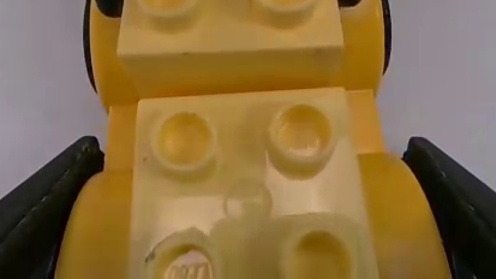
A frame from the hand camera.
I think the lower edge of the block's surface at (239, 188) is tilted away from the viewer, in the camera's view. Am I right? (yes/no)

no

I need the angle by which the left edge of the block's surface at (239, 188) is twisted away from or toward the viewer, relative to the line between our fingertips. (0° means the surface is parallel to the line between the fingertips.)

0 degrees

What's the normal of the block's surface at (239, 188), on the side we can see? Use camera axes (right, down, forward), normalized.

[0.00, -0.26, -0.97]

